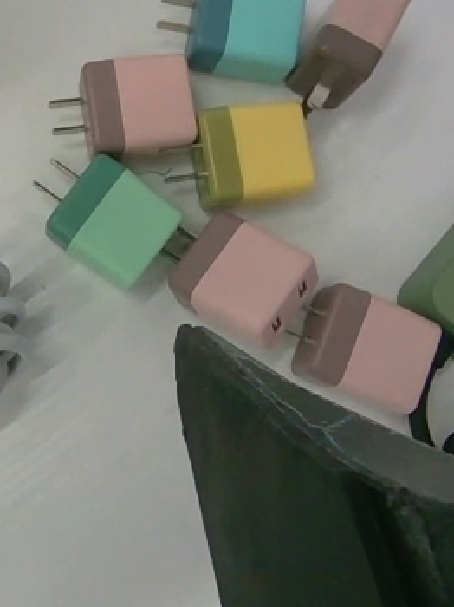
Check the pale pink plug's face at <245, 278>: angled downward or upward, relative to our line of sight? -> up
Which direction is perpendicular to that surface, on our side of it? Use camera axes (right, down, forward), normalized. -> x=0.00, y=-0.29, z=-0.96
